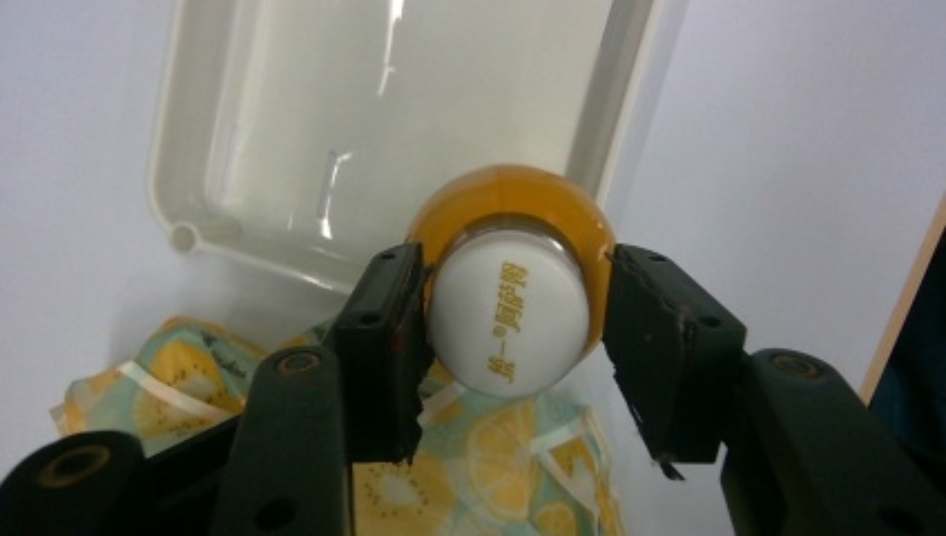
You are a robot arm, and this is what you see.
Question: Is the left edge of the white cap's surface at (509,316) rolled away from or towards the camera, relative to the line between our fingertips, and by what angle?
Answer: away from the camera by 7°

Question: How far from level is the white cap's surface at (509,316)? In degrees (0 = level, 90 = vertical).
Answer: 6°

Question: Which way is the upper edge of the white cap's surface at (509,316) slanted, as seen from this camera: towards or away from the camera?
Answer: towards the camera

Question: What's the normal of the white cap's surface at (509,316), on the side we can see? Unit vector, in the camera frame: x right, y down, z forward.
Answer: [-0.11, 0.25, -0.96]

